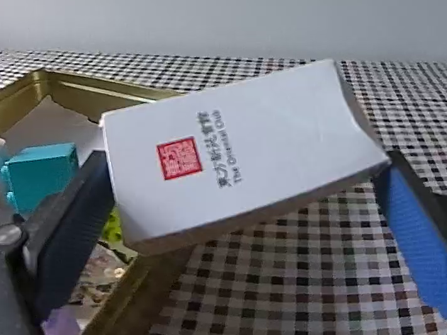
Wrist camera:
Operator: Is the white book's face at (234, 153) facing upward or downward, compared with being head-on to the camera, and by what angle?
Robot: 22° upward.
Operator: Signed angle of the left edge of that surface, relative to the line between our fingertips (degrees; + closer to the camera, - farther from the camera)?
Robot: -1
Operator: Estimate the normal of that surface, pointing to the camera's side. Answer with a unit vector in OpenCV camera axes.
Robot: [-0.05, -0.34, -0.94]
